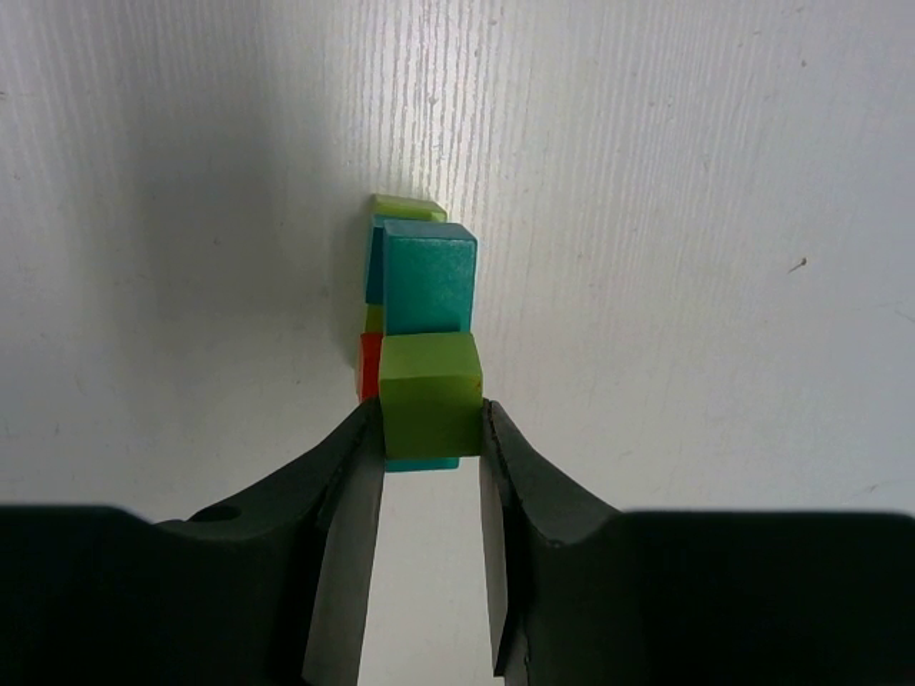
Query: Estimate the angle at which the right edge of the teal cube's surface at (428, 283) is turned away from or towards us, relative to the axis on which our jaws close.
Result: Away from us by 10 degrees
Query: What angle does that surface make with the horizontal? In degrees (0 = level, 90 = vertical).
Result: 3 degrees
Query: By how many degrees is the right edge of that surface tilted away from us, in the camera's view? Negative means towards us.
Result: 7
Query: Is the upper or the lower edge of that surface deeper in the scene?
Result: The lower edge
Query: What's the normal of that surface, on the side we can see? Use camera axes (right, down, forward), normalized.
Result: [0.17, 0.36, -0.92]
